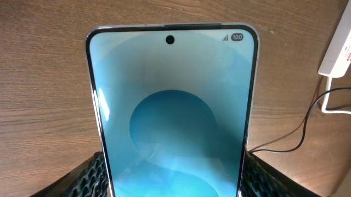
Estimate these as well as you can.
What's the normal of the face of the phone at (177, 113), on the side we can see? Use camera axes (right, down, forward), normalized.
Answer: (-0.01, 0.29, -0.96)
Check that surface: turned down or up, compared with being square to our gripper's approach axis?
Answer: up
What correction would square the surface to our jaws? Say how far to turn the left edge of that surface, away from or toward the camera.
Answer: 0 degrees
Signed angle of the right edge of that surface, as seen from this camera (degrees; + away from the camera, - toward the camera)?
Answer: 0
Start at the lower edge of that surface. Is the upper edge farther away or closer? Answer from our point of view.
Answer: closer
